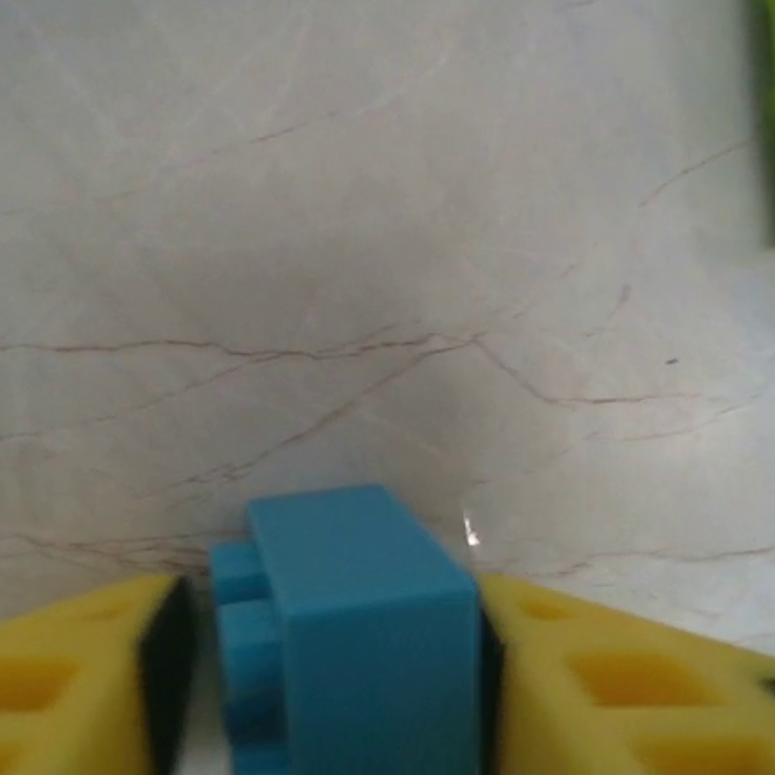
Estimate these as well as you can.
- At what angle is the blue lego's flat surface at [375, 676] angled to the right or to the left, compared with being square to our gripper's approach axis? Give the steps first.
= Normal (right, down, forward): x=0.29, y=0.18, z=-0.94
Fingers: x=-0.09, y=-0.49, z=0.86
Result: to the right by 11 degrees
